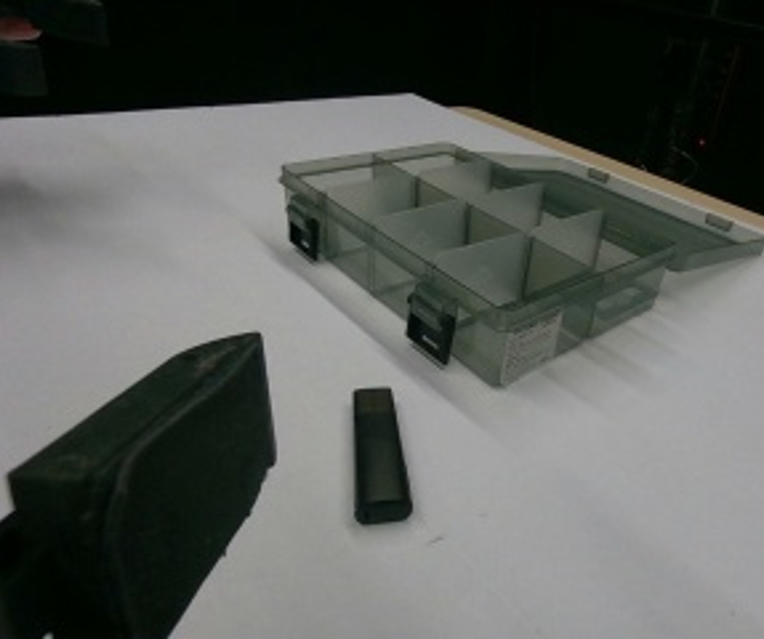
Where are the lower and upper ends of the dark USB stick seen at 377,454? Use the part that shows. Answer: 384,523 and 370,388
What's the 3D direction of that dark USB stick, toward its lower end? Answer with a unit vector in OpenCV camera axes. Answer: [0.08, 0.52, -0.85]
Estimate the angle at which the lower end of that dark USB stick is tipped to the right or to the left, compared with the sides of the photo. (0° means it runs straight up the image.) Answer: to the right by 6°
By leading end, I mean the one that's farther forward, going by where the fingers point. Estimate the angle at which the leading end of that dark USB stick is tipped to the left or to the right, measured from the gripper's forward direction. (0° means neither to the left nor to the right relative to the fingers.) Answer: to the left by 15°
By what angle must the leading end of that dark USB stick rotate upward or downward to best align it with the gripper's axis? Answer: turn it downward by 14°
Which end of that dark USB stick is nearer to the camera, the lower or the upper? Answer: the lower end
